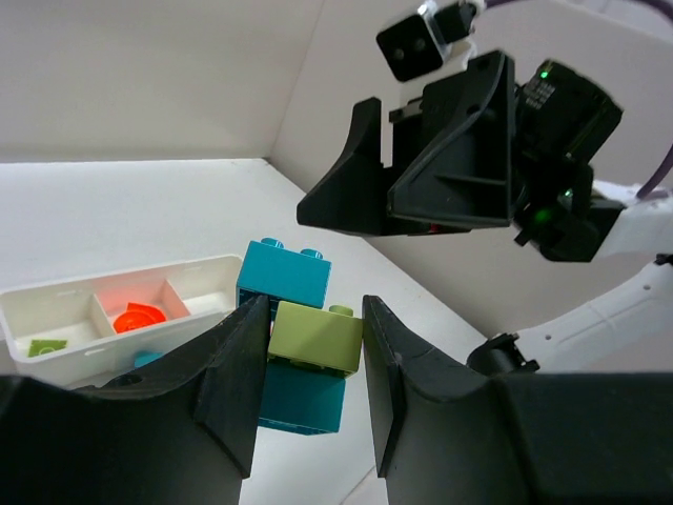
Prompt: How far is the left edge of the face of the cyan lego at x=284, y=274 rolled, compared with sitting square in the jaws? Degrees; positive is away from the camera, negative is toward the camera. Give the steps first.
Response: Normal (right, down, forward): x=0.23, y=-0.39, z=-0.89
Line between the fingertips: x=1.00, y=-0.01, z=-0.01
Result: -14

